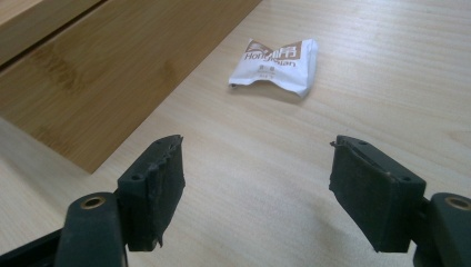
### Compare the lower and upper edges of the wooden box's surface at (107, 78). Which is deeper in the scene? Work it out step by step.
Normal (right, down, forward): x=0.82, y=0.40, z=-0.41
Result: Lower

